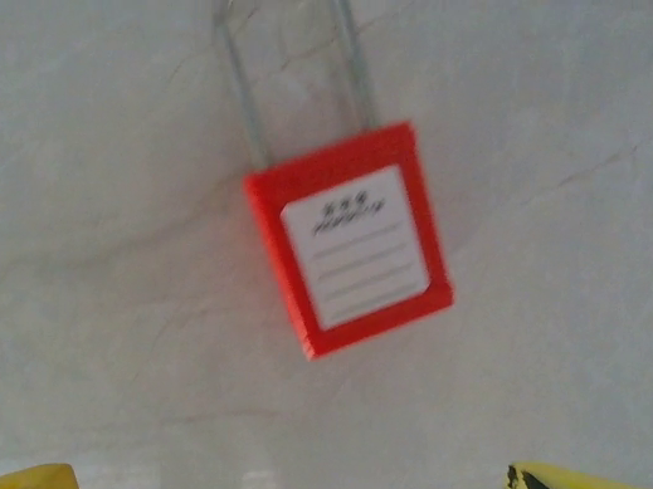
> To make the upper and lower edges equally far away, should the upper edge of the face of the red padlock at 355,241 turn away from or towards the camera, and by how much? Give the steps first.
Normal (right, down, forward): (0.21, 0.19, -0.96)
Result: turn it 11 degrees away from the camera
